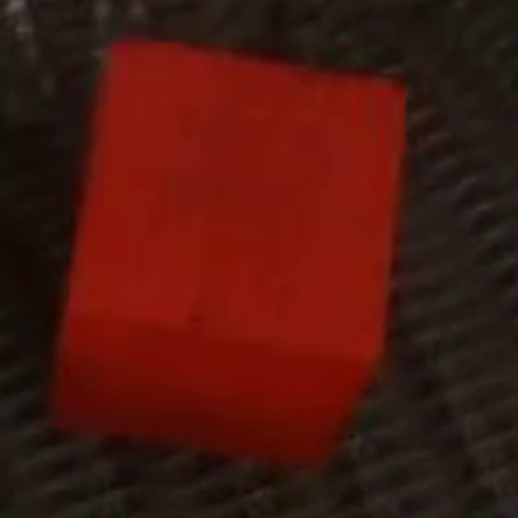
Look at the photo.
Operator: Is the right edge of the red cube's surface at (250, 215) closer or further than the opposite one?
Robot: further
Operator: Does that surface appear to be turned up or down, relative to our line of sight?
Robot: up
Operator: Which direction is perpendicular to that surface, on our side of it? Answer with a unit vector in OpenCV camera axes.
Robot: x=0.18, y=-0.40, z=-0.90
